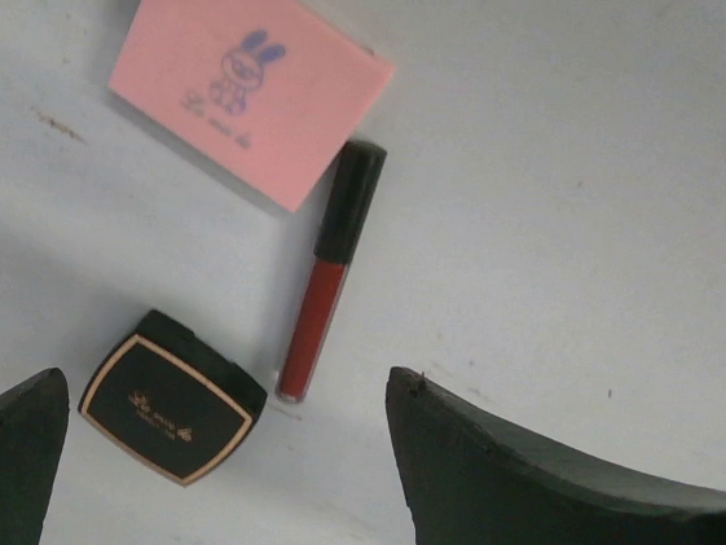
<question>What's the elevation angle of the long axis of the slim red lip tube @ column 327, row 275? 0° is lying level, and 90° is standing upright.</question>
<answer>1 degree</answer>
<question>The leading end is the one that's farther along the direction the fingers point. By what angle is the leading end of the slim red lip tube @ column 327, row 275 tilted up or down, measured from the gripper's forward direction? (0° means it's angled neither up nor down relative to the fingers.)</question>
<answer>up by 73 degrees</answer>
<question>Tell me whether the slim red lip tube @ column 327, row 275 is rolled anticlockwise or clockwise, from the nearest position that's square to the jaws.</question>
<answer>clockwise</answer>
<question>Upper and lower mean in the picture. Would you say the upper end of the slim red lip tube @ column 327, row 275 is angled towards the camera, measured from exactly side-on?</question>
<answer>yes</answer>
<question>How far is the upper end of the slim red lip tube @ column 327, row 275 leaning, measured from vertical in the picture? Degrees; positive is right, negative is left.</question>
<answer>17</answer>
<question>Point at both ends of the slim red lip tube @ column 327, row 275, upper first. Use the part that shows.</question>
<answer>column 368, row 141 and column 289, row 403</answer>
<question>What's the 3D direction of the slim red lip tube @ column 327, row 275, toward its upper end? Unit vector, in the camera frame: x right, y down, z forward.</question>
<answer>(0.28, -0.86, -0.43)</answer>
